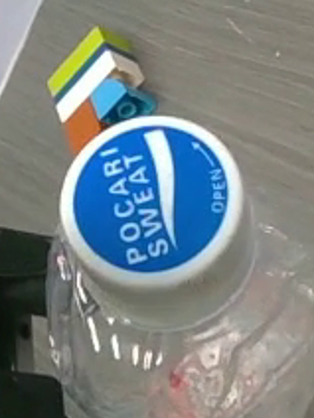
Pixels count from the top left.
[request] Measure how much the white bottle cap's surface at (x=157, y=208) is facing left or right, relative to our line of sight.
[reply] 7° left.
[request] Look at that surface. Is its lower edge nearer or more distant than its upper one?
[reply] Nearer.
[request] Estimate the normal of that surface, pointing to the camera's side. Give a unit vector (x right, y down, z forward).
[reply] (-0.12, -0.19, -0.97)
